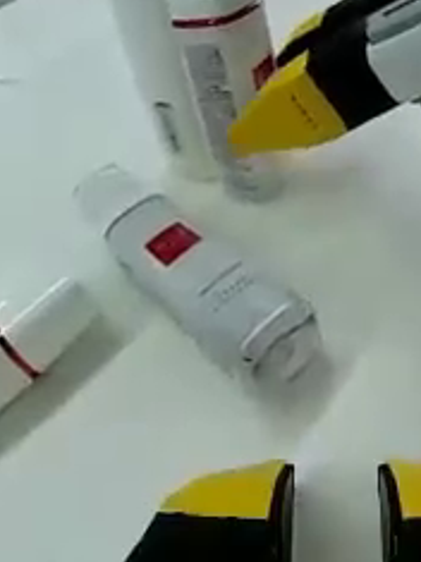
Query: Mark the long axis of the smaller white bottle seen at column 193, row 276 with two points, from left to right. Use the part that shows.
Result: column 90, row 174 and column 302, row 373
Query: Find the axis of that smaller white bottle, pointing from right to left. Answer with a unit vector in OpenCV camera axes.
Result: x=-0.56, y=-0.51, z=0.65
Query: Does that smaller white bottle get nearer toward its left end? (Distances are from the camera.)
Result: nope
